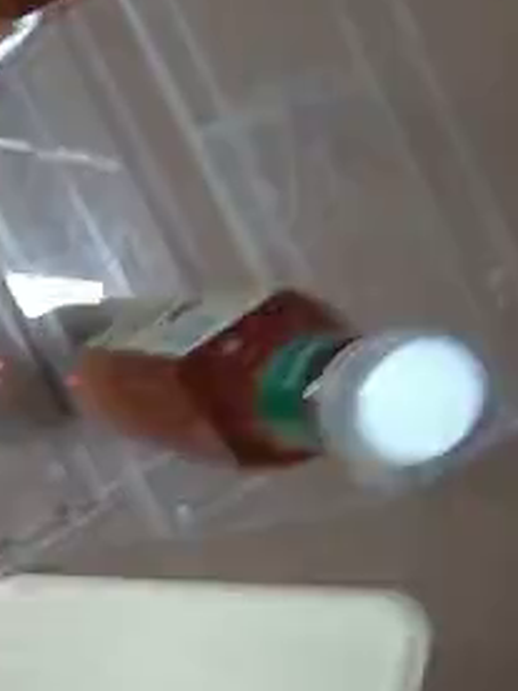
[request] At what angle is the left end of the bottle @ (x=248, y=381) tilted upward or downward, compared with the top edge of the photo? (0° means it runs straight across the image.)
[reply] 8 deg up
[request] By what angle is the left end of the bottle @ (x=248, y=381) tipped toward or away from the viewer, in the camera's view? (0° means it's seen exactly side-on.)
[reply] 56 deg away
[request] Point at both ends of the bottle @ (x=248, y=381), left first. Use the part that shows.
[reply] (x=51, y=354) and (x=484, y=412)
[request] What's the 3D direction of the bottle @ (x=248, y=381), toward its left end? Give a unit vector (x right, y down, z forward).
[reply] (-0.59, -0.08, 0.81)
